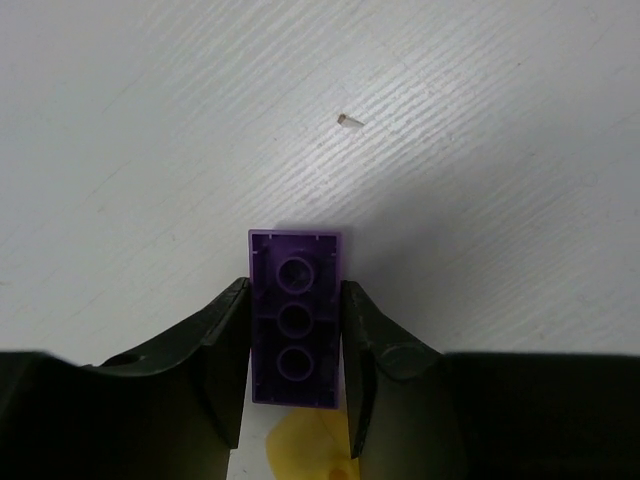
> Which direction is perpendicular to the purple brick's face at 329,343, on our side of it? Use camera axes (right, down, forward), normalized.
(0.00, 0.01, -1.00)
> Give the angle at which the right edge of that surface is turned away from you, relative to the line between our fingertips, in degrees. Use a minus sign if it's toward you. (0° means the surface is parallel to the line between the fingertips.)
-1
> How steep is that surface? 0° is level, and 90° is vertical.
11 deg
